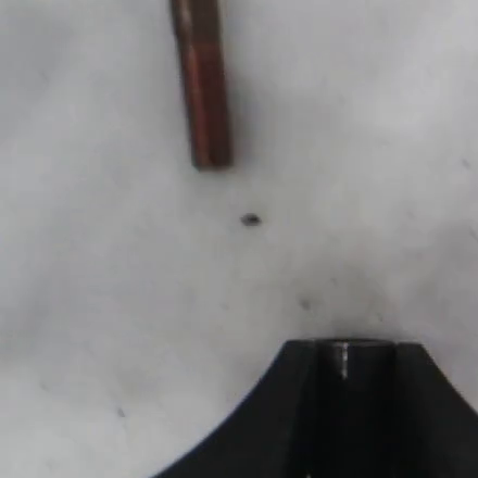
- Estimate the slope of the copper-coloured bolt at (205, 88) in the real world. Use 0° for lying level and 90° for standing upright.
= 0 deg
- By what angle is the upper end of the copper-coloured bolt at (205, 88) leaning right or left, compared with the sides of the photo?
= left by 7 deg
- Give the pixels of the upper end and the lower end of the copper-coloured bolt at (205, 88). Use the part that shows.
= (194, 0) and (215, 168)
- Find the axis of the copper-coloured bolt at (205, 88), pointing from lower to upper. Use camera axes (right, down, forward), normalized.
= x=-0.11, y=-0.98, z=-0.19
